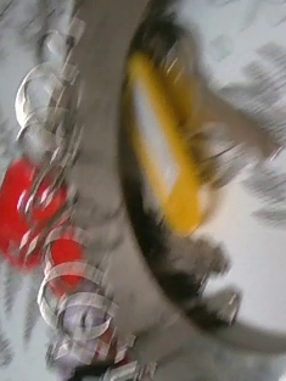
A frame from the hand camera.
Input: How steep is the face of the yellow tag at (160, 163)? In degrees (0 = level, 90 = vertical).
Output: 7°
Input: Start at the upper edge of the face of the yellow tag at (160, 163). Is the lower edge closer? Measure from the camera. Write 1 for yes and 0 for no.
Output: 0
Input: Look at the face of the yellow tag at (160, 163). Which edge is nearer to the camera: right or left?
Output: right
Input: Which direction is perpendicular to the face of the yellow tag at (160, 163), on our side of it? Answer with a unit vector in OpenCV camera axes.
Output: (-0.85, 0.14, -0.51)
